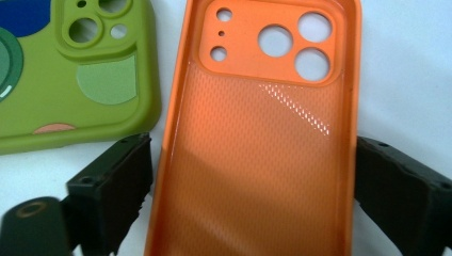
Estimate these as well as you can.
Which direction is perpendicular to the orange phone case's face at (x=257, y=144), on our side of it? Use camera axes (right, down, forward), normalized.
x=-0.03, y=-0.16, z=-0.99
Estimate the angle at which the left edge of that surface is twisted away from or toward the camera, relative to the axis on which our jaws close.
2 degrees away from the camera.
